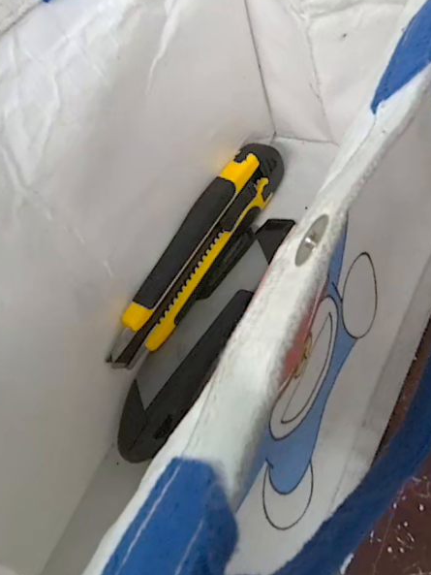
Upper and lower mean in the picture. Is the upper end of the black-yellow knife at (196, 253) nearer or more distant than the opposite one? more distant
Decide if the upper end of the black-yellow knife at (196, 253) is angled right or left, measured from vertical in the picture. right
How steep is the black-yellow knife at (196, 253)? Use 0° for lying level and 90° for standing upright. 5°
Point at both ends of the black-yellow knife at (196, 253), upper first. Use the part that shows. (272, 147) and (114, 366)
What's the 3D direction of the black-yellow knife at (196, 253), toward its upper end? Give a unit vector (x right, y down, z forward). (0.57, -0.77, 0.30)
